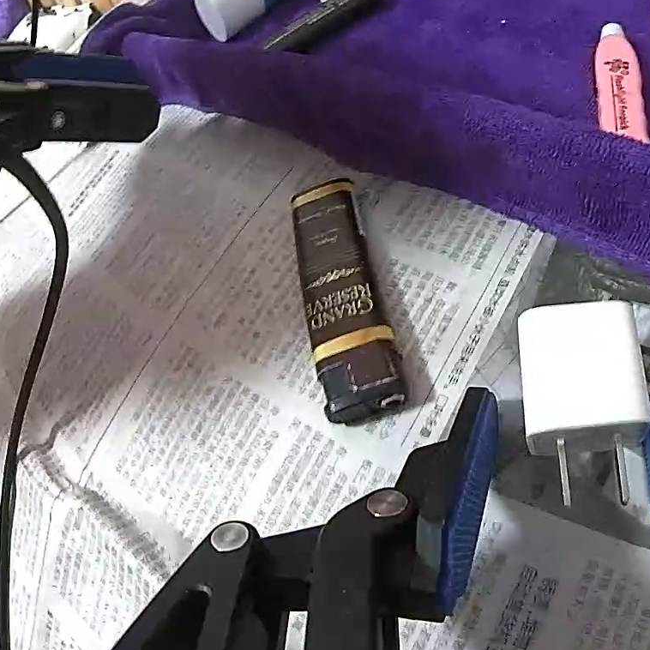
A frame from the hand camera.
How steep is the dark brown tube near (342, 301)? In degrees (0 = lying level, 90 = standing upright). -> 0°
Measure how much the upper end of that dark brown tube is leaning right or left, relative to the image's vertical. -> Left by 14°
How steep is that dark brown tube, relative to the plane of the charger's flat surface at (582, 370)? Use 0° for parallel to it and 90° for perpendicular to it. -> 1°
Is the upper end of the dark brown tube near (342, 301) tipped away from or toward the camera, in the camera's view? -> Away from the camera
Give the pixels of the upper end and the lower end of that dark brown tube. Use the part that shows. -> (317, 183) and (374, 417)
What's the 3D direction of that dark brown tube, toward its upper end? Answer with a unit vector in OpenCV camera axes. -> [-0.19, -0.82, 0.54]
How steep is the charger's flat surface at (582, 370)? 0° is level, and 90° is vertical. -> 3°
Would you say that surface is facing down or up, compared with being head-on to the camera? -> Up
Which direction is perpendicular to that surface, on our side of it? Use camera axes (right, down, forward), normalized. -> [-0.42, -0.45, -0.79]
